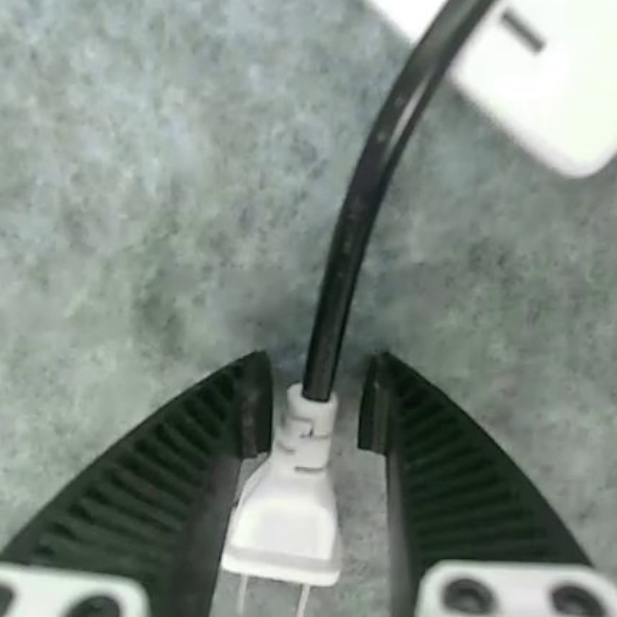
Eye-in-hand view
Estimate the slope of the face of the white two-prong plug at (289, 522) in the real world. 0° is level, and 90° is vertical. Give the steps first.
Normal (right, down, forward): [-0.11, 0.24, -0.96]
Up: [0.00, 0.42, -0.91]
Result: 12 degrees
